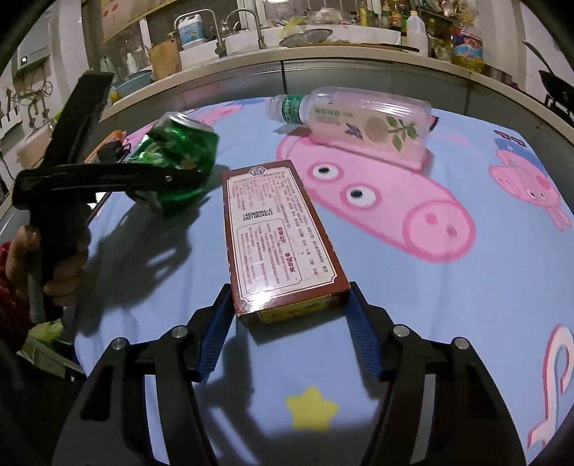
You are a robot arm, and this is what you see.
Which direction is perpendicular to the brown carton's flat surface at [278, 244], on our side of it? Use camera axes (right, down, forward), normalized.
(-0.07, -0.62, -0.78)
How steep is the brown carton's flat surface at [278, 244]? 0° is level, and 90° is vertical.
6°
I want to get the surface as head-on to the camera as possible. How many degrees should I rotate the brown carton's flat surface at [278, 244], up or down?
Turn it down by 36°
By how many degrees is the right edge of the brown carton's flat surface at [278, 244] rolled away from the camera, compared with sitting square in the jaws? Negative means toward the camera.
-4
